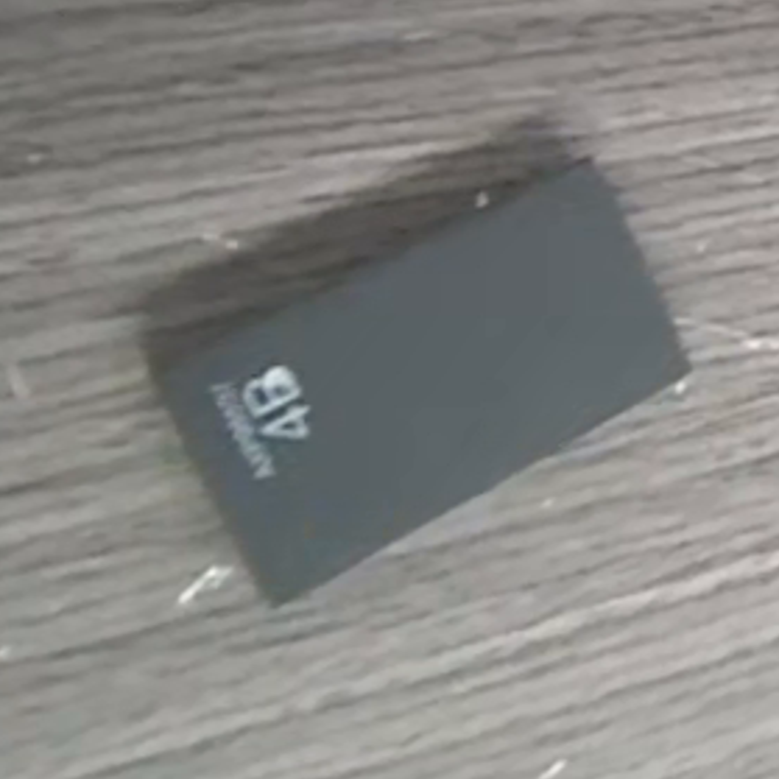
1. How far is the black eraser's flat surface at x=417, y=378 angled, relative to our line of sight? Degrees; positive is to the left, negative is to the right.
-11
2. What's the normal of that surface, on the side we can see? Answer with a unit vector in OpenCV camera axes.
[0.17, 0.01, -0.98]
